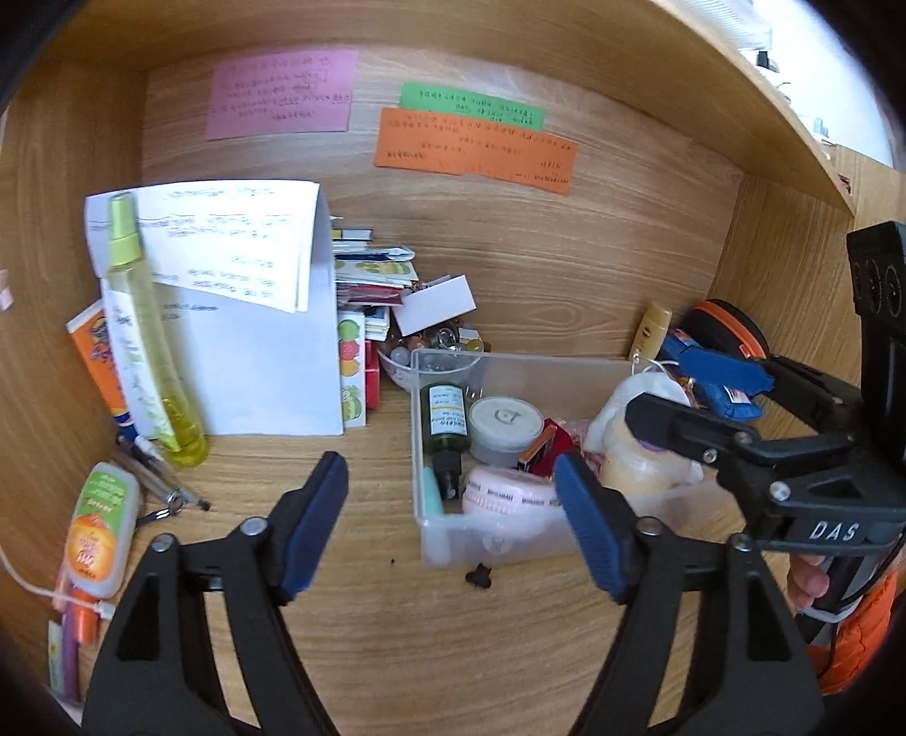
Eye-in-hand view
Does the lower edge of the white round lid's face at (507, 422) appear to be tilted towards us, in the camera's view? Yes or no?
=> yes
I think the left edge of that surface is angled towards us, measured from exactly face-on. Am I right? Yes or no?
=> yes
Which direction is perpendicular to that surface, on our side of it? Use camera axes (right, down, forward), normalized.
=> [0.09, -0.85, -0.51]
